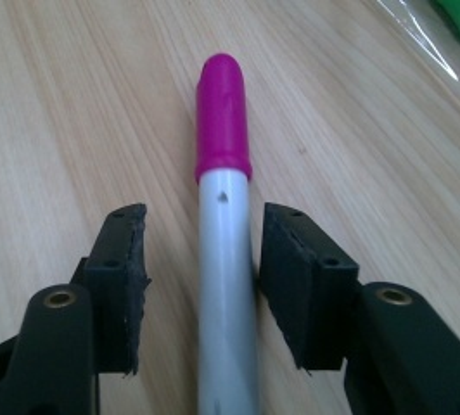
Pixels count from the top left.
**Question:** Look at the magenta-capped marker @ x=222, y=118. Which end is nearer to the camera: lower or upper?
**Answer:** The lower end

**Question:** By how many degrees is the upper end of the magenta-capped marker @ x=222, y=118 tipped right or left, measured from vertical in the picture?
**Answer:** 3° left

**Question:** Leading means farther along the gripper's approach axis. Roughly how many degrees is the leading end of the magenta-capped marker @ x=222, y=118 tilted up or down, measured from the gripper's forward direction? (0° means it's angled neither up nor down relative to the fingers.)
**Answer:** 45° up

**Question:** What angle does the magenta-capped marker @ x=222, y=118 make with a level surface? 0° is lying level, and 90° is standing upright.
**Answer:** 4°

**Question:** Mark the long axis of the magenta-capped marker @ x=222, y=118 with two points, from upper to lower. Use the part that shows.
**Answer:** x=218, y=54 and x=225, y=179

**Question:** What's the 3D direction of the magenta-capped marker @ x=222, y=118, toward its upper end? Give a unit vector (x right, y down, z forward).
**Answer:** x=-0.05, y=-0.89, z=0.45

